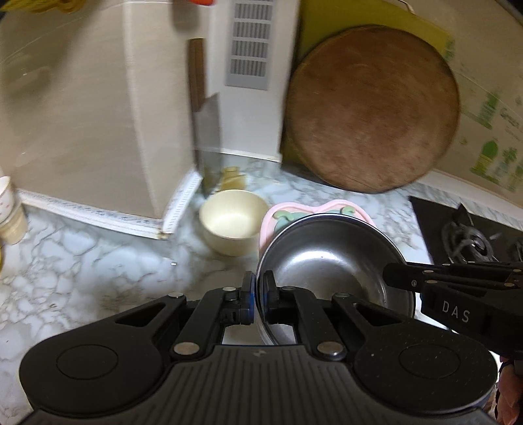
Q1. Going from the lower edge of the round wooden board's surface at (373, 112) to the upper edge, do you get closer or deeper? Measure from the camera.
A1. Closer.

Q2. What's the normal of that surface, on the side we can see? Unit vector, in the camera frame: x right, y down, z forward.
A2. [-0.08, 0.72, -0.69]

